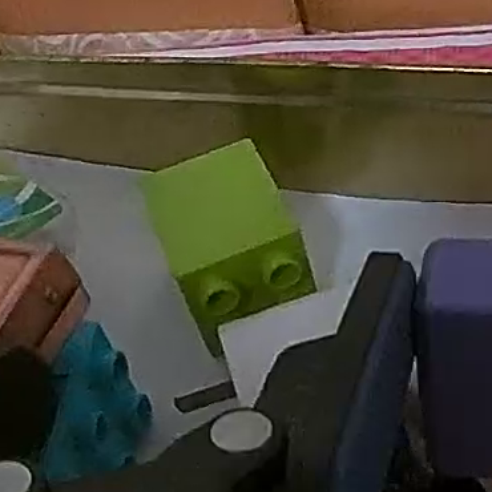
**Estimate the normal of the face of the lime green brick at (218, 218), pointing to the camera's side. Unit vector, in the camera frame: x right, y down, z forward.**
x=-0.24, y=-0.65, z=-0.72

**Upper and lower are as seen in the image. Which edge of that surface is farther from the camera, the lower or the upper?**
Upper

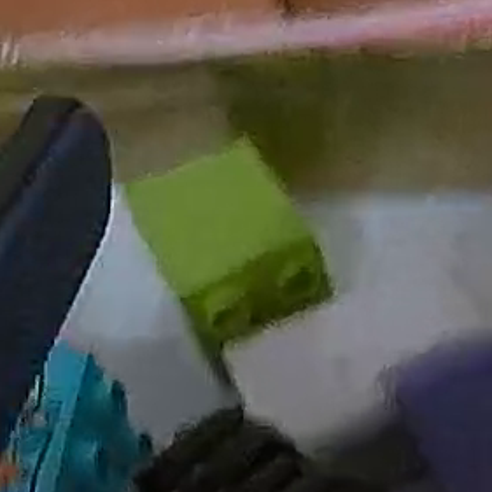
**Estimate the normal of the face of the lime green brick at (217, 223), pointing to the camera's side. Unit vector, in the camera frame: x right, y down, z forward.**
x=-0.26, y=-0.67, z=-0.69

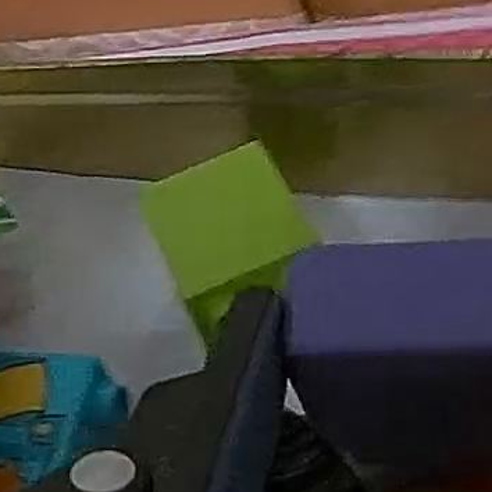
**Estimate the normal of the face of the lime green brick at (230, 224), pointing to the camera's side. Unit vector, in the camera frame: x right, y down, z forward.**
x=-0.25, y=-0.64, z=-0.72

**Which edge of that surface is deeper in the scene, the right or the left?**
Left

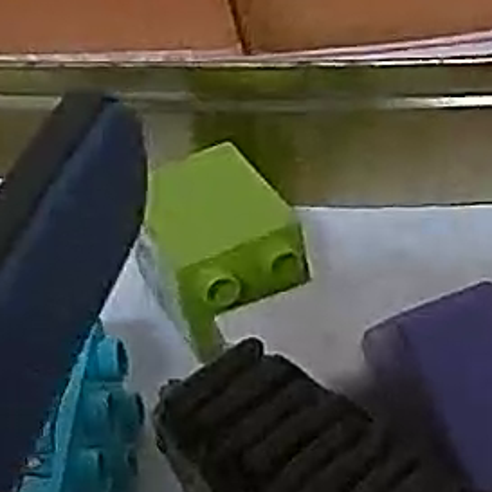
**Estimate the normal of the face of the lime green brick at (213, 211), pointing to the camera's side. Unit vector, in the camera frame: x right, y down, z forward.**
x=-0.17, y=-0.74, z=-0.65

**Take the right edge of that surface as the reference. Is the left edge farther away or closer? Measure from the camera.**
Farther away

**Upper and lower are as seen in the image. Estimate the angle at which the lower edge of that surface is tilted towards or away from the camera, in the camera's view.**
Towards by 51 degrees

